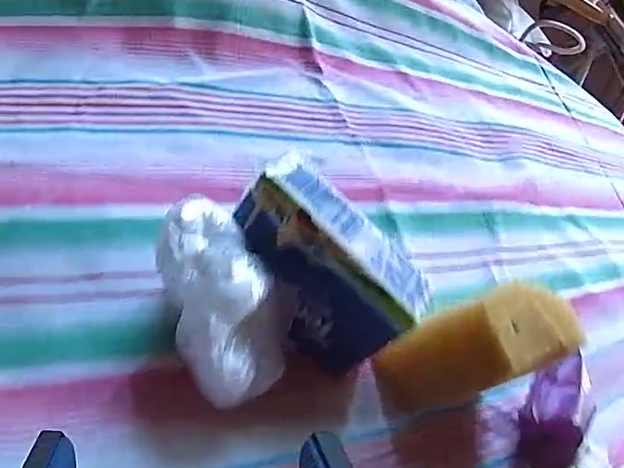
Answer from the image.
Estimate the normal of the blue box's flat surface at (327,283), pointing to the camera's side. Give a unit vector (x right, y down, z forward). (-0.47, 0.48, -0.74)
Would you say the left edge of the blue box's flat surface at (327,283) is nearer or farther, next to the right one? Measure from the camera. farther
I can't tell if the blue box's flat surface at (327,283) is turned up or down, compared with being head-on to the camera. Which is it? down
